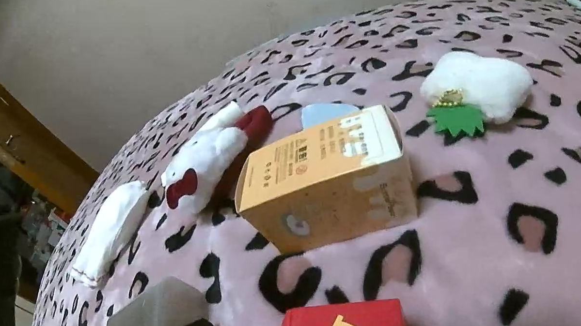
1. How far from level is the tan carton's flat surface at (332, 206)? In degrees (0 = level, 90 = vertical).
85 degrees
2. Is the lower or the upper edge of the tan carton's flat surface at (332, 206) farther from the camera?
lower
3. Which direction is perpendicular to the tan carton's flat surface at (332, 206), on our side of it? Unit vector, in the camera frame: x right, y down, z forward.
(-0.05, 0.59, -0.81)
